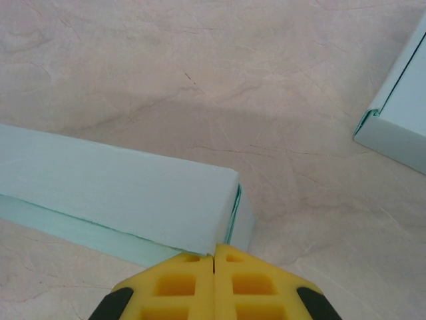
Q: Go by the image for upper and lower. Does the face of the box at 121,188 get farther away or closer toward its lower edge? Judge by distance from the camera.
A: closer
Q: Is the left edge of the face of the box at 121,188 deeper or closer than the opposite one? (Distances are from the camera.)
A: deeper
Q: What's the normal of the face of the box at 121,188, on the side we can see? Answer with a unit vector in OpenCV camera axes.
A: [-0.12, -0.62, -0.77]
